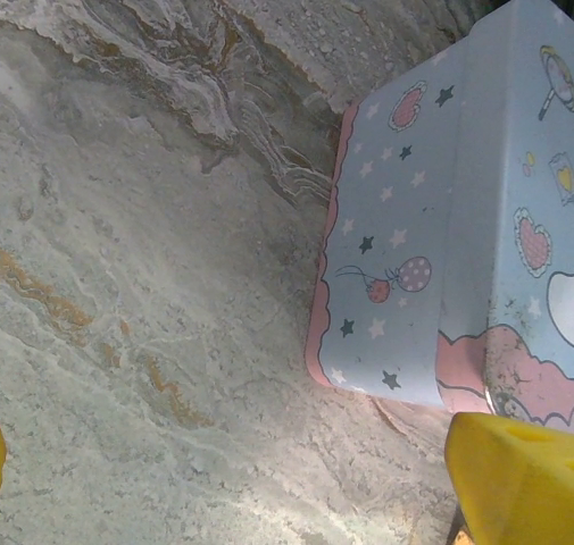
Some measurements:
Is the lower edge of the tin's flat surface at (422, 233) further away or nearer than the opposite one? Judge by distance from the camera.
Nearer

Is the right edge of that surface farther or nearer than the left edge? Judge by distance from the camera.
Nearer

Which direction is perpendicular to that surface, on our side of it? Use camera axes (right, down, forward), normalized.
x=-0.82, y=-0.27, z=-0.51

